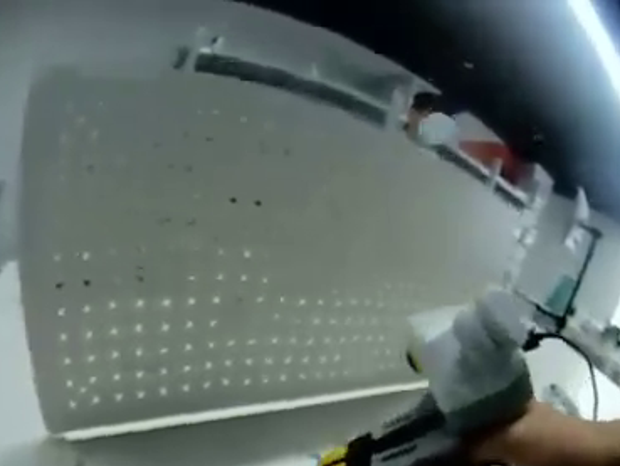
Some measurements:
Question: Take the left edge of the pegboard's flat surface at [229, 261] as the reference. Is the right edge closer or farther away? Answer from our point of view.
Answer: farther away

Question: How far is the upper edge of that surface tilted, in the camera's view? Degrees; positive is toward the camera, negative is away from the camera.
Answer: 18

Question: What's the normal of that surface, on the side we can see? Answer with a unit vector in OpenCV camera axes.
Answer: [0.51, 0.24, -0.83]

